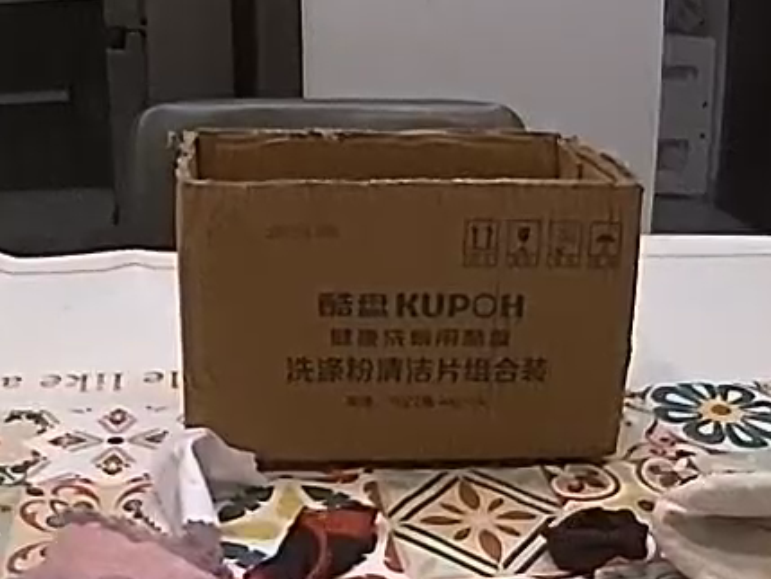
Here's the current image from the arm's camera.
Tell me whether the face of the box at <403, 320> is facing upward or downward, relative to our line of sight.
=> Downward
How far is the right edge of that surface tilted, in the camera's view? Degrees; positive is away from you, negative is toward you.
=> 8
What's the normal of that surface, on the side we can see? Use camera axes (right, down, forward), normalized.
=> (0.11, 0.33, -0.94)
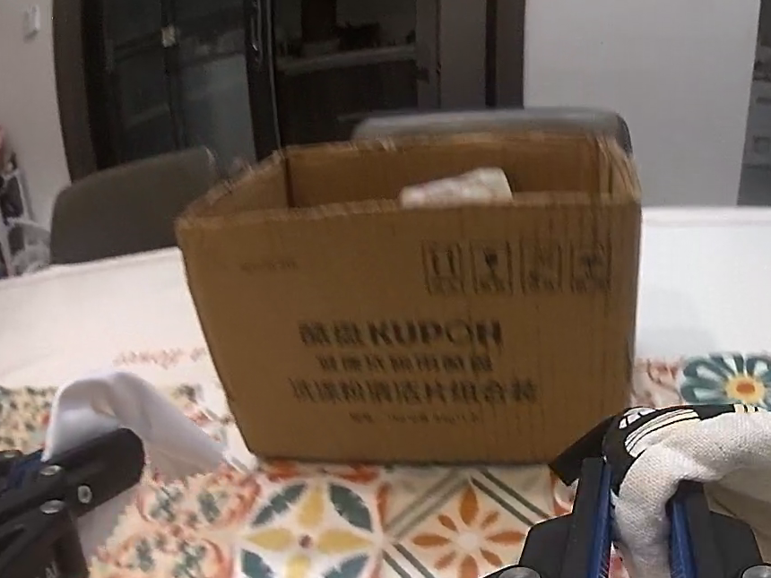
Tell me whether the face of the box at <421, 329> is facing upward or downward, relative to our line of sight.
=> Downward
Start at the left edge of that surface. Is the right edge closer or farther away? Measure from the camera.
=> Closer
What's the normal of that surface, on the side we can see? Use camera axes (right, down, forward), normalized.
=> (-0.26, 0.46, -0.85)
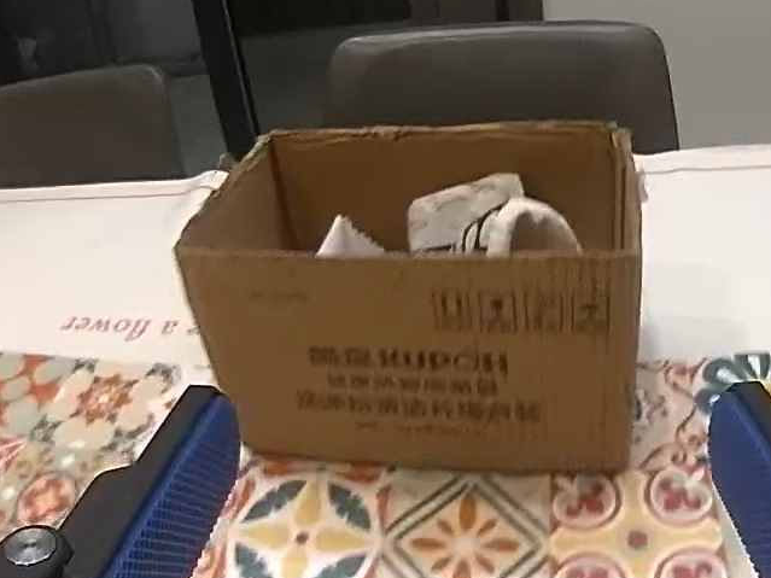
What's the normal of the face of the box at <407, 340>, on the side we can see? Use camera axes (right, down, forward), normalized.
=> (-0.24, 0.59, -0.77)
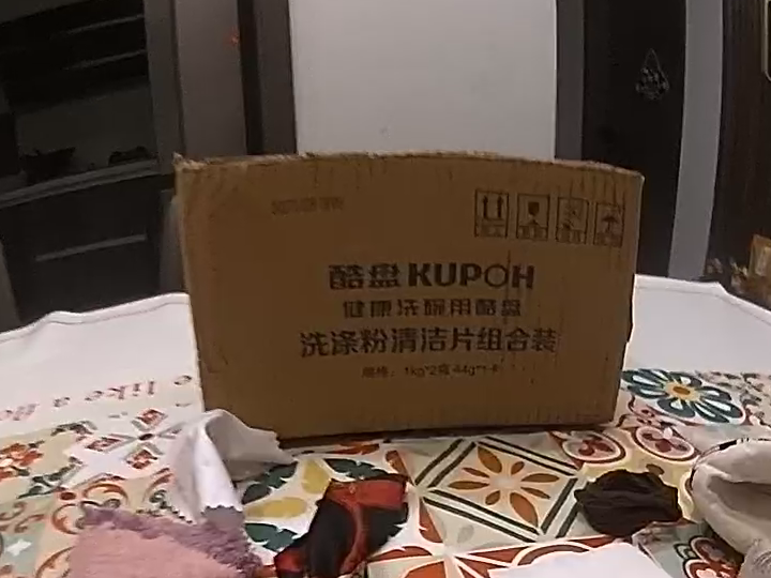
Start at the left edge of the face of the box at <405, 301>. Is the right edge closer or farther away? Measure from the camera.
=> Farther away
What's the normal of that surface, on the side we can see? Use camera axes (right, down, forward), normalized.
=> (0.17, 0.23, -0.96)
